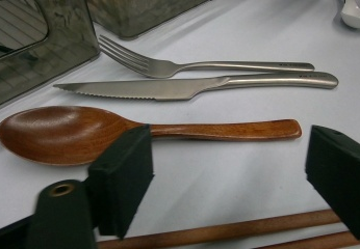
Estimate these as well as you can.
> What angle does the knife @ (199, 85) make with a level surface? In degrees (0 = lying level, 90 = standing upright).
0 degrees
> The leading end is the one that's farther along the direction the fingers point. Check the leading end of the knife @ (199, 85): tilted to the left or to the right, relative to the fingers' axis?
to the right
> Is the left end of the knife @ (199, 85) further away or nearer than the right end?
nearer
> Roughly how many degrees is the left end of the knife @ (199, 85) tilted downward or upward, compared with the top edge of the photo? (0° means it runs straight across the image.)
4 degrees downward
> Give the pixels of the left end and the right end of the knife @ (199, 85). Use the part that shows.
(55, 95) and (337, 76)
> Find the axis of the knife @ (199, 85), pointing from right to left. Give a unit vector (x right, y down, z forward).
[-0.99, 0.11, -0.11]
